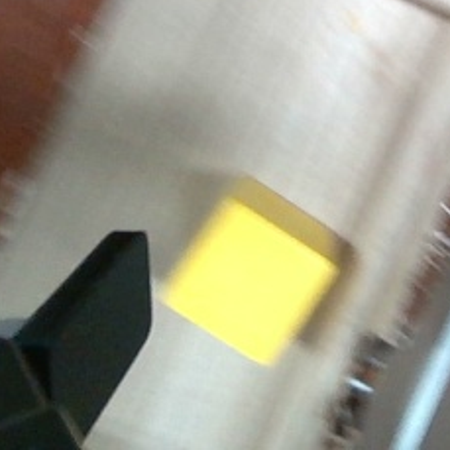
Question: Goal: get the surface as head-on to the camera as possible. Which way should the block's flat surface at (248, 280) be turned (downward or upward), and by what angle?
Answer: Turn it 20 degrees up

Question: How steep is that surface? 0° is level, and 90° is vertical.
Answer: 2 degrees

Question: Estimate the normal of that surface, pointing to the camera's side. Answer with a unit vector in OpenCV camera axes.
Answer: (-0.15, 0.27, -0.95)

